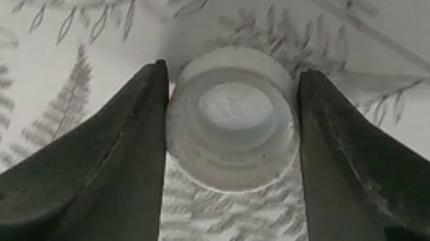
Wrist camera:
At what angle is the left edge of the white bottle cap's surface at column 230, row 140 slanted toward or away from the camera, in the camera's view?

2 deg toward

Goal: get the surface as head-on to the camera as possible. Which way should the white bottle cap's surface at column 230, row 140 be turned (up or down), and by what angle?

turn it 15 deg up

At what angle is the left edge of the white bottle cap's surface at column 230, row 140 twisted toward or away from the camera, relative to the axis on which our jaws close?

3 deg toward

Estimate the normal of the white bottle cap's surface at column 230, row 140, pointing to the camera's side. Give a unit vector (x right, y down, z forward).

(0.02, 0.23, -0.97)

